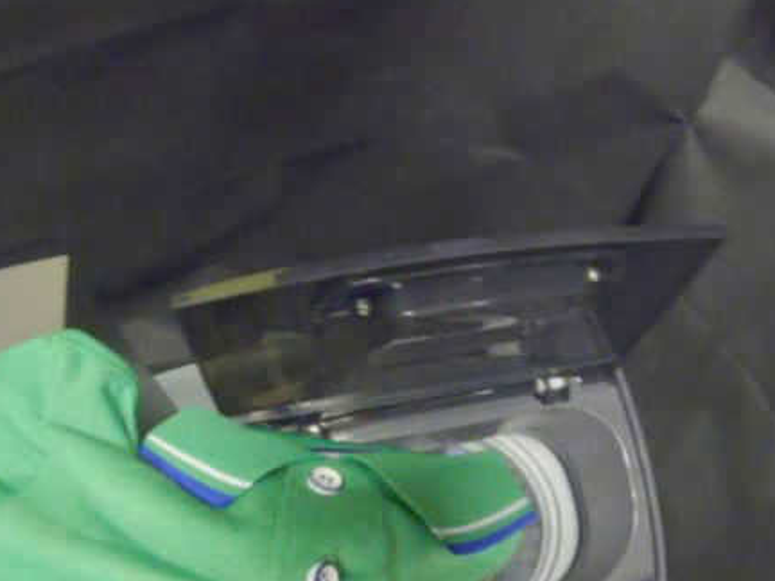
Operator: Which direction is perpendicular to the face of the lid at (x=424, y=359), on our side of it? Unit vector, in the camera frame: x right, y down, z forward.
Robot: x=0.25, y=0.78, z=-0.57
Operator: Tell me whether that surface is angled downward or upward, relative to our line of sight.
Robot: downward
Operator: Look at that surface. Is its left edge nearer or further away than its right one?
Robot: nearer
